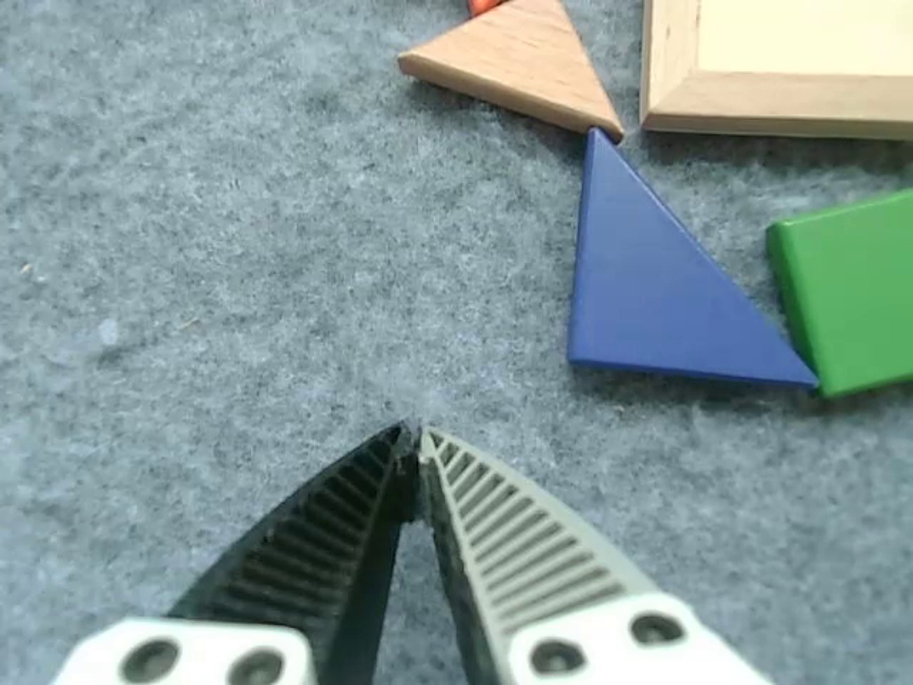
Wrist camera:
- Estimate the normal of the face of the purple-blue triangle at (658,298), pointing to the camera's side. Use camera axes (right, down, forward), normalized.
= [-0.07, -0.09, -0.99]
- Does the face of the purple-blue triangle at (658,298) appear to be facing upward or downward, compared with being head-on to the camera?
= Up.
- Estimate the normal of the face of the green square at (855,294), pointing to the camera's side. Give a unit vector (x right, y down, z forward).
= [-0.13, -0.07, -0.99]
